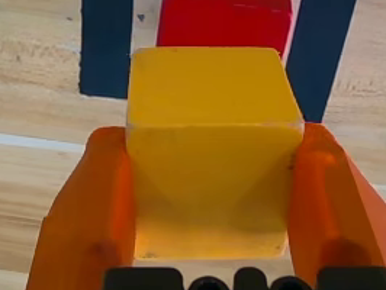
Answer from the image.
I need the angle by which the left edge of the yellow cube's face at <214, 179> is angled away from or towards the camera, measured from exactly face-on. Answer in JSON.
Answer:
{"direction": "towards", "degrees": 4}
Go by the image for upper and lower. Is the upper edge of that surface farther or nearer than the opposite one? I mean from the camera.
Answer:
nearer
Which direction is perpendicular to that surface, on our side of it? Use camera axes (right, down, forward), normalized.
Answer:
[0.03, 0.62, -0.79]
